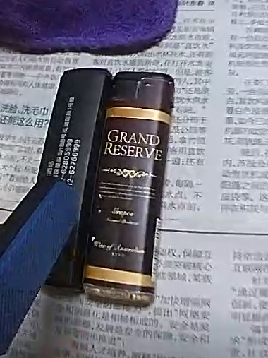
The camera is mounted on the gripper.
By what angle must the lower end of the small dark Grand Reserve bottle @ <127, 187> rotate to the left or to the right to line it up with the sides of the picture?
Turn it 8 deg right
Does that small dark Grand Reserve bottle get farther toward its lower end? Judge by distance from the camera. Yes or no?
No
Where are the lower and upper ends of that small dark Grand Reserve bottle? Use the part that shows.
<114, 302> and <145, 71>
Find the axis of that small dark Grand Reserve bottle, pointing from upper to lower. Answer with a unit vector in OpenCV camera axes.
x=-0.14, y=0.96, z=-0.26
